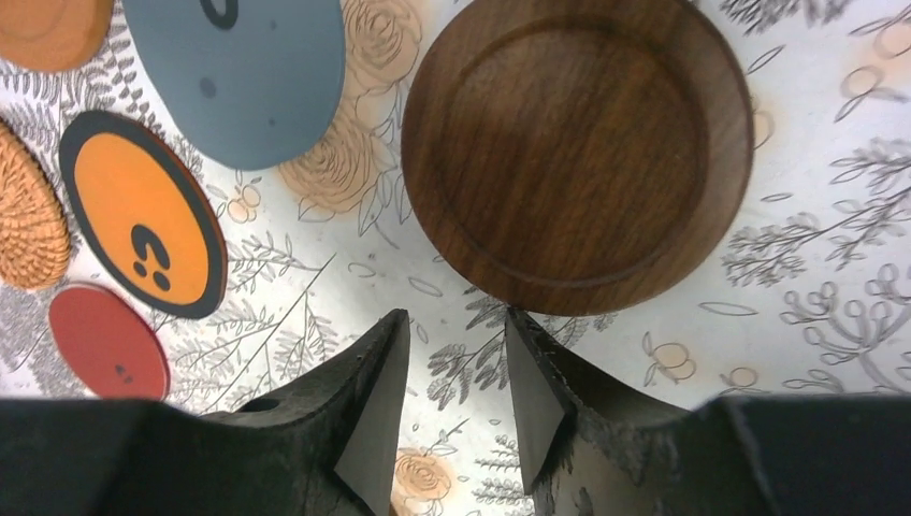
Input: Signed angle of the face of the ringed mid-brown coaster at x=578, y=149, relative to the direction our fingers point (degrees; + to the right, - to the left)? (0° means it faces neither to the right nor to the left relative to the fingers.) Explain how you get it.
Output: Normal (right, down, forward): (-0.34, 0.38, -0.86)
Fingers: (0.01, -0.76, 0.65)
Result: -21
